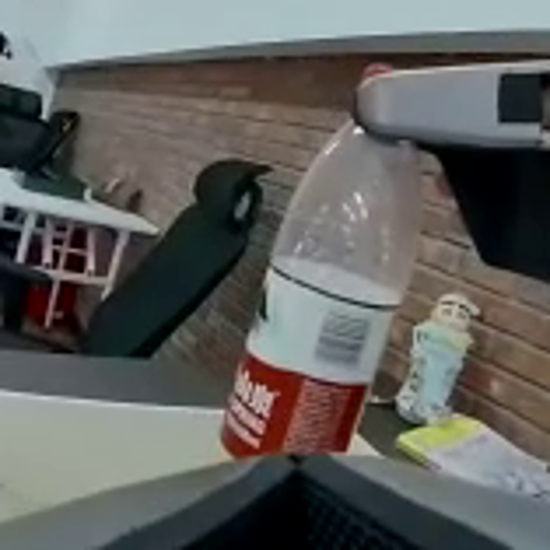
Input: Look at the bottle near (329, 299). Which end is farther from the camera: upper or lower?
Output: The lower end
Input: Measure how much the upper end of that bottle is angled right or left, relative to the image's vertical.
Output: Right by 19 degrees
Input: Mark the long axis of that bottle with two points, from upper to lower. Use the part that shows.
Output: (384, 134) and (268, 468)
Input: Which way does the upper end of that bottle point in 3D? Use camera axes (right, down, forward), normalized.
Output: (0.30, -0.92, -0.25)
